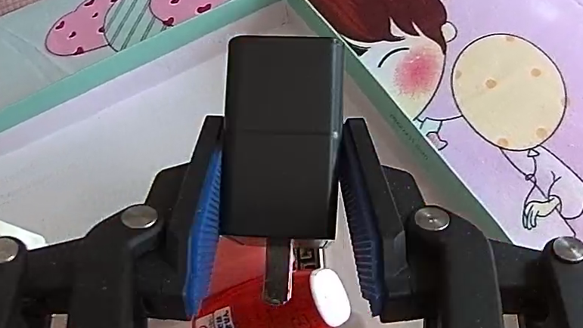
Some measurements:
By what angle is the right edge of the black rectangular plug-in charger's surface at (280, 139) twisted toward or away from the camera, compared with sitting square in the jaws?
4 deg toward
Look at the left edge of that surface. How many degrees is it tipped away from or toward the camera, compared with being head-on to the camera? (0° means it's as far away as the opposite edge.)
3 deg away
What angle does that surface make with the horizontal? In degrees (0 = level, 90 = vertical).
24 deg
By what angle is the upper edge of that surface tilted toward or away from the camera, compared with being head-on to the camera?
8 deg away
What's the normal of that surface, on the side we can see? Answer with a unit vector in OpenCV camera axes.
(-0.03, -0.09, -1.00)
